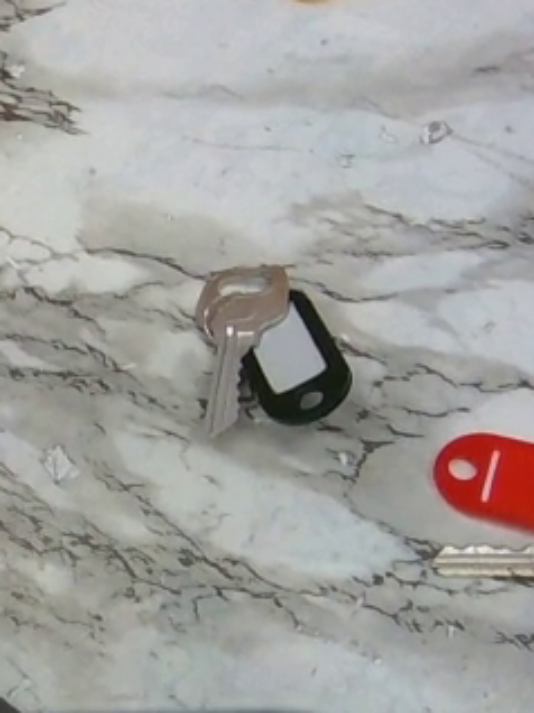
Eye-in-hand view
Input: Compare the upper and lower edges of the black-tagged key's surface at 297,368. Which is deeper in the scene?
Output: The upper edge.
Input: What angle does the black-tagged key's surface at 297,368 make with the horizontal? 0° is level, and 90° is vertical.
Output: 31 degrees.
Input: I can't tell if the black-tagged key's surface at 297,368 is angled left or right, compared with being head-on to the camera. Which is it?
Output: Left.
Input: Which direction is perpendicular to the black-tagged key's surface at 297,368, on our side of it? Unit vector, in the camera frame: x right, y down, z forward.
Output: x=-0.39, y=-0.61, z=-0.69
